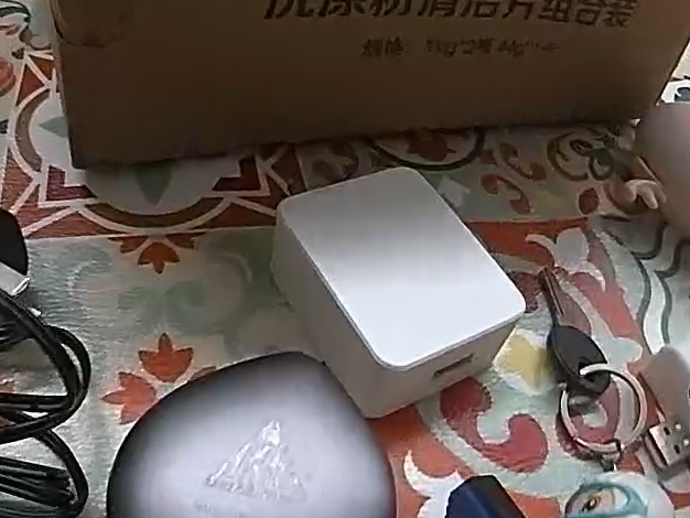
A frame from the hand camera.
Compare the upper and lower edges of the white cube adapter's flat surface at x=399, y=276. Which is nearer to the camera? lower
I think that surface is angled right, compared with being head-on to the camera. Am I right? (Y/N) Y
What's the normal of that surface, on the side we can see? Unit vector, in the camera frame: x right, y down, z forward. (0.20, -0.64, -0.74)
